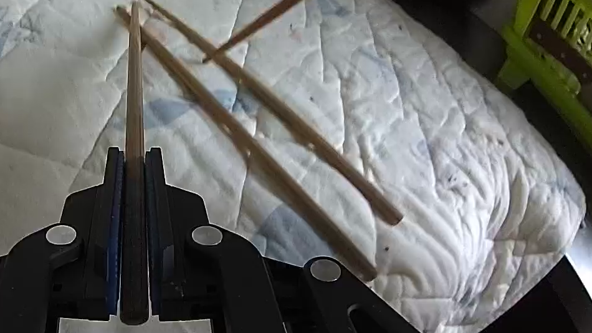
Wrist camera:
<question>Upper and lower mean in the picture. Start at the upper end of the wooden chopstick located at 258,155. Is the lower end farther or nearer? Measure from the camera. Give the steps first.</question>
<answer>Ends: lower 372,279; upper 139,30
Axis, upper to lower (right, down, forward): x=0.69, y=0.70, z=-0.19
Result: nearer</answer>
